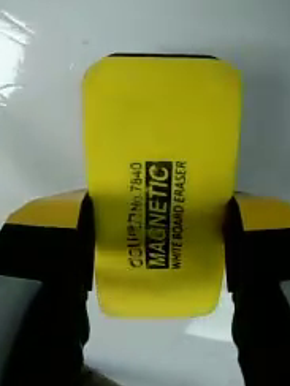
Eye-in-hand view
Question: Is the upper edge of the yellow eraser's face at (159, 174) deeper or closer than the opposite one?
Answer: closer

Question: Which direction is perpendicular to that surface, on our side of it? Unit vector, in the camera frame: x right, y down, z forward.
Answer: (-0.03, 0.39, -0.92)

